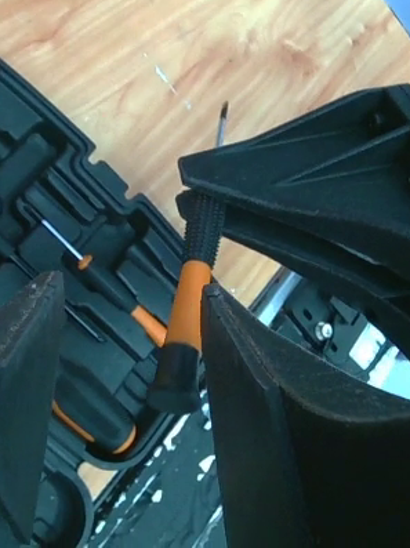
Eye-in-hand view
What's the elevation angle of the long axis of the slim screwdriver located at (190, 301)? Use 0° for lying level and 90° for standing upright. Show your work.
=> Ends: lower (169, 412); upper (210, 195)
Axis, upper to lower (right, down, forward): (-0.13, 0.75, -0.64)
Up: (0.55, -0.10, -0.83)
Result: 23 degrees
